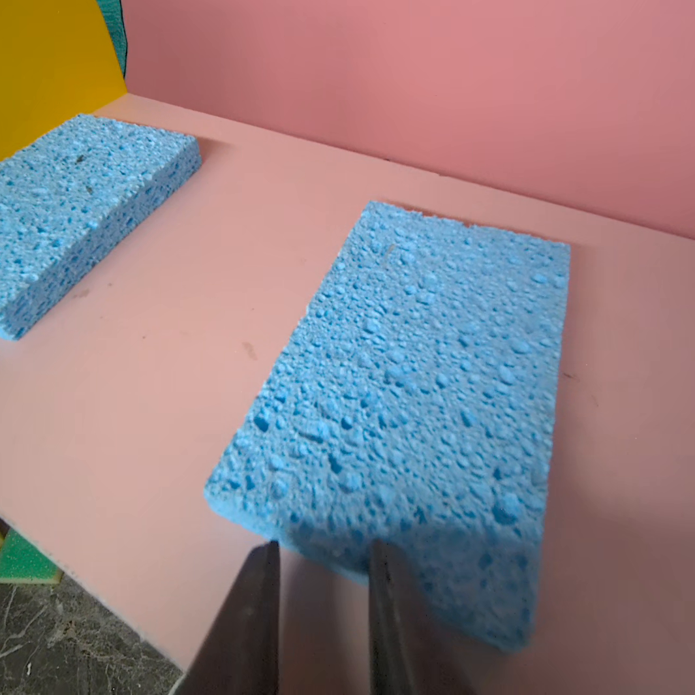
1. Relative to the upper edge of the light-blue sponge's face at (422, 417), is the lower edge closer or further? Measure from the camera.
Closer
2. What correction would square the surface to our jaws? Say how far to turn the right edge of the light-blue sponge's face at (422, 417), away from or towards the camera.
Turn it away from the camera by 2 deg
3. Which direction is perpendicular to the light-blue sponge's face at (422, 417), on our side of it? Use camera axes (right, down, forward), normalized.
x=0.02, y=-0.63, z=-0.78
